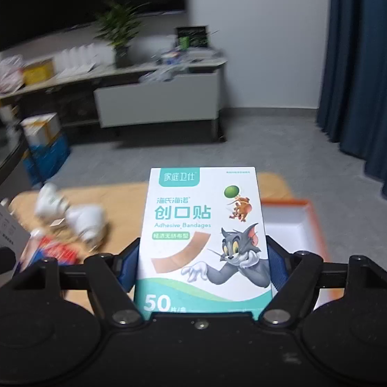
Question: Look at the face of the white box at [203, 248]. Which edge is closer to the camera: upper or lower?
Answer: lower

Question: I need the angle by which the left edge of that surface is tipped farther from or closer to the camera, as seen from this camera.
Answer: farther by 1°

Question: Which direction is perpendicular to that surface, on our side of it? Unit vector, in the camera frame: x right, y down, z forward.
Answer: x=-0.04, y=-0.59, z=-0.81

